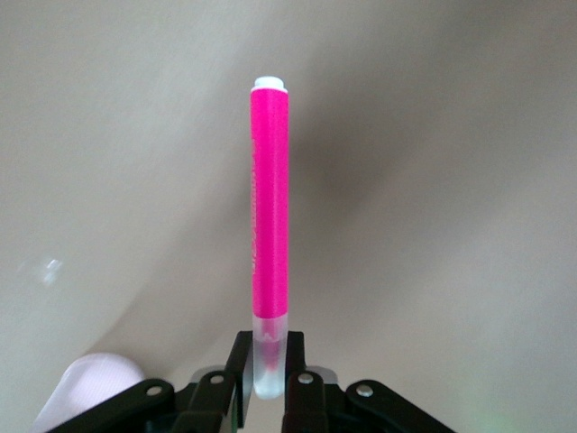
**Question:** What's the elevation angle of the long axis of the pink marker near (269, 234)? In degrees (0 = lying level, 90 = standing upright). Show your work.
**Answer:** Ends: upper (270, 77); lower (269, 398)
Axis, lower to upper (right, down, forward): (0.02, -0.96, -0.29)
Up: (0.10, 0.37, -0.92)
Result: 5°

